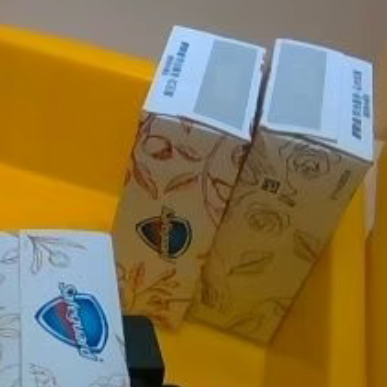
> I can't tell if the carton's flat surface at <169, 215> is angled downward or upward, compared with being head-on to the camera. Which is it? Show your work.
Normal (right, down, forward): [-0.17, 0.61, -0.78]
Result: Down.
